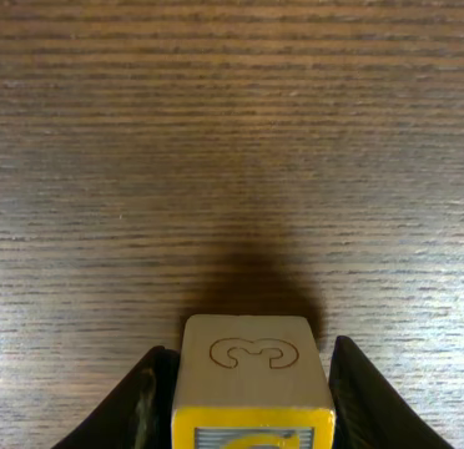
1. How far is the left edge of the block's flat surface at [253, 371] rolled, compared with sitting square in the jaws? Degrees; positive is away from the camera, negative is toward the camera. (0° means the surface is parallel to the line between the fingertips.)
-1
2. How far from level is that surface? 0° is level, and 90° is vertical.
88 degrees
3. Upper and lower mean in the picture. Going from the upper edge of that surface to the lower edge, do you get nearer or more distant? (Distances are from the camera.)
nearer
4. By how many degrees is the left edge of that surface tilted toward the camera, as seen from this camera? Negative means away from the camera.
3
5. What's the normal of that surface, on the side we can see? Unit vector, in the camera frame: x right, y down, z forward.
x=0.01, y=-0.93, z=-0.37
